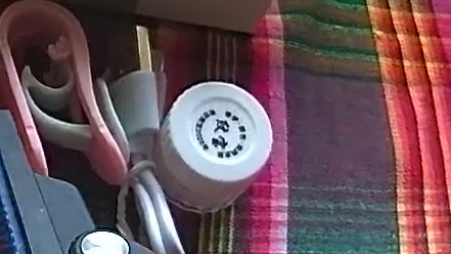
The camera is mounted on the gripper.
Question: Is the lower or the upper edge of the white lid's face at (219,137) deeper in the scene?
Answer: Upper

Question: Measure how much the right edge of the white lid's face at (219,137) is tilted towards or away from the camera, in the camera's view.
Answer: Away by 22°

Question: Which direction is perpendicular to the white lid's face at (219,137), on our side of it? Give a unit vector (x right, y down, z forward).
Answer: [0.34, -0.48, -0.81]

